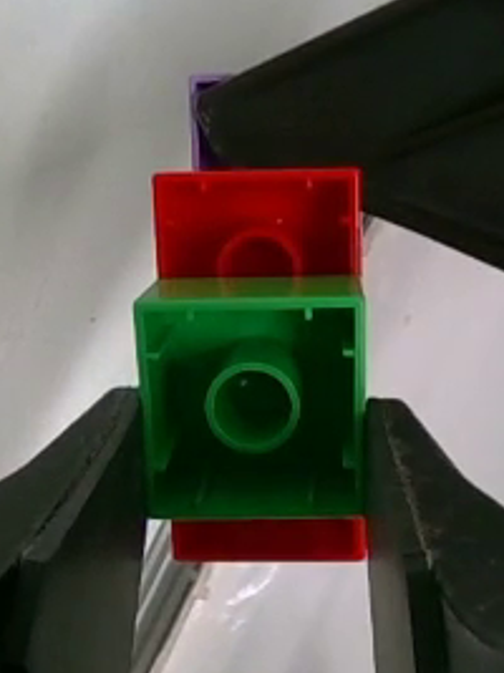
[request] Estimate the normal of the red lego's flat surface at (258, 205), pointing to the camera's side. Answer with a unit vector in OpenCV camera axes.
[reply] (-0.05, 0.15, -0.99)
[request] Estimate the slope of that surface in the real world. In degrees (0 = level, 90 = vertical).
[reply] 48°
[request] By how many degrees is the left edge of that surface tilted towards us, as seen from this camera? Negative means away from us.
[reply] -3
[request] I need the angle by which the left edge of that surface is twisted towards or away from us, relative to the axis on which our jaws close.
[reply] 0°
